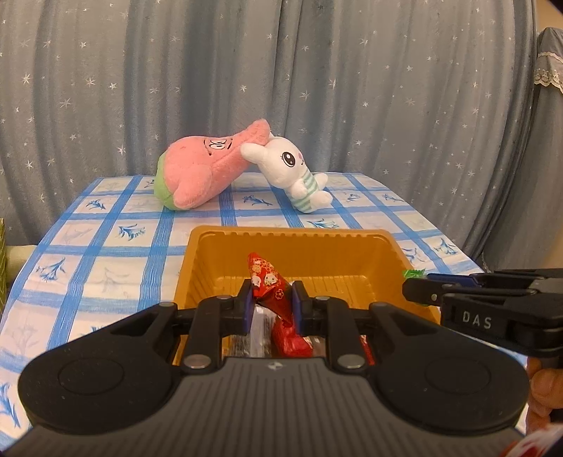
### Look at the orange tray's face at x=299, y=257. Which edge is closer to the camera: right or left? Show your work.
Normal (right, down, forward): [0.13, 0.37, -0.92]
Result: Left.

